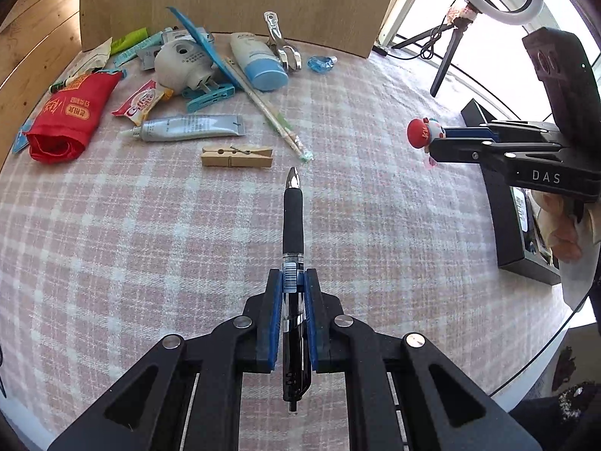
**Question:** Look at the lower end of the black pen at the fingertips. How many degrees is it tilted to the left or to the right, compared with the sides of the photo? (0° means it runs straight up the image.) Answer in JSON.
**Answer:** {"direction": "right", "degrees": 1}

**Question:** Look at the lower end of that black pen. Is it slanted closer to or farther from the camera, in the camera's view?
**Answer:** Closer

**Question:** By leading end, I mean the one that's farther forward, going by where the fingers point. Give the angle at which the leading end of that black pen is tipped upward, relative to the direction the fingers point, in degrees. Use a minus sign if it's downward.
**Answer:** 43

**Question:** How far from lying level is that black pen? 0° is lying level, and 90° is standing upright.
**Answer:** 9 deg

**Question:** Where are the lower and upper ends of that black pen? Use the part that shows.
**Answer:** (x=297, y=413) and (x=291, y=167)

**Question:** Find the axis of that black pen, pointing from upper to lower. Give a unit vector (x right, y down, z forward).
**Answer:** (0.04, 0.88, -0.48)

